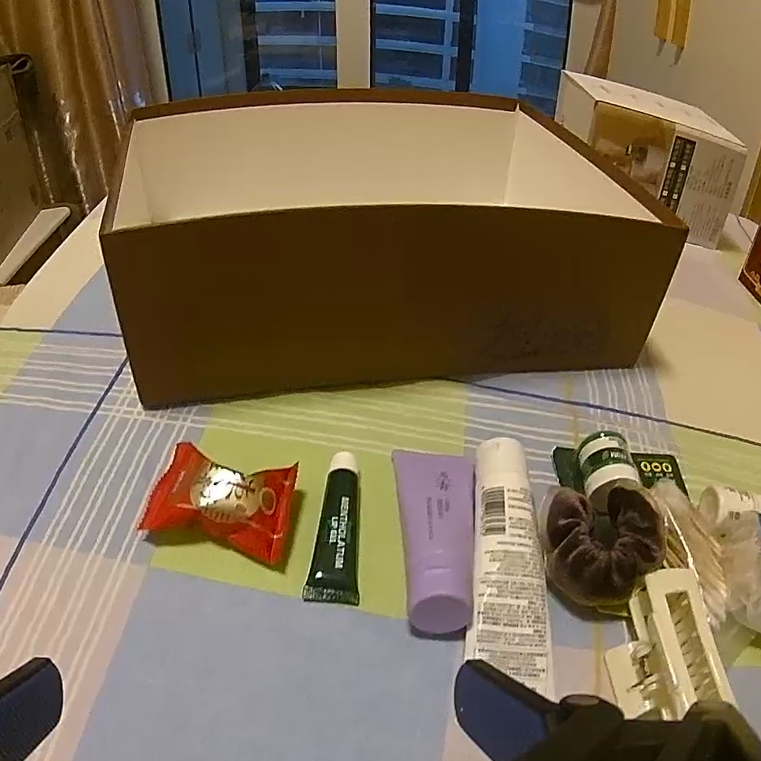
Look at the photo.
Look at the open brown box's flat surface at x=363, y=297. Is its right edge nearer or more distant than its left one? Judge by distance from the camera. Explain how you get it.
Normal (right, down, forward): x=0.31, y=0.64, z=-0.71
Result: more distant
